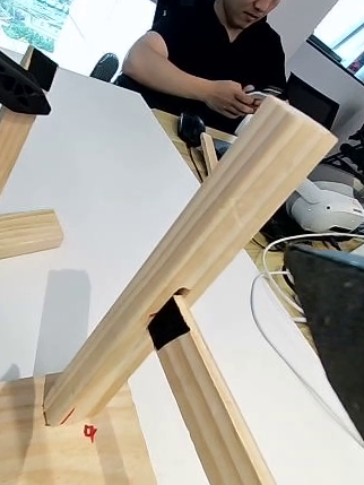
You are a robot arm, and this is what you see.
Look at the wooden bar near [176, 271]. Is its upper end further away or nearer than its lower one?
Nearer
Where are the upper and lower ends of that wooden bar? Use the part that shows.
[306, 116] and [48, 422]
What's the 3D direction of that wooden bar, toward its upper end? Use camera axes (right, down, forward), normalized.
x=0.60, y=-0.74, z=-0.31
